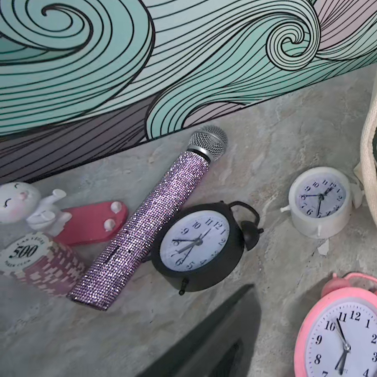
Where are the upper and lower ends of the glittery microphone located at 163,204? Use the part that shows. 221,129 and 84,305
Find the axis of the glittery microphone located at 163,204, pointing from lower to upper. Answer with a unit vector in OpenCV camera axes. (0.51, -0.80, 0.32)
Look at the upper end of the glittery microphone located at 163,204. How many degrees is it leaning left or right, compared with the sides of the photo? 38° right
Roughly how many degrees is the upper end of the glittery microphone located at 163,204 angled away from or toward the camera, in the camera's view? 16° away from the camera
